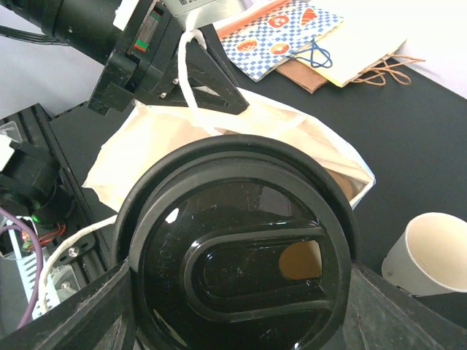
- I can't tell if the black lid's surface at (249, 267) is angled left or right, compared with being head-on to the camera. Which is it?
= right
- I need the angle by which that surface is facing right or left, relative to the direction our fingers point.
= right by 6 degrees
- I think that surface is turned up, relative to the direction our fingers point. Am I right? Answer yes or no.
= yes
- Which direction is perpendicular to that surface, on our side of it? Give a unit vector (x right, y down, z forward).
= x=0.09, y=0.05, z=-0.99
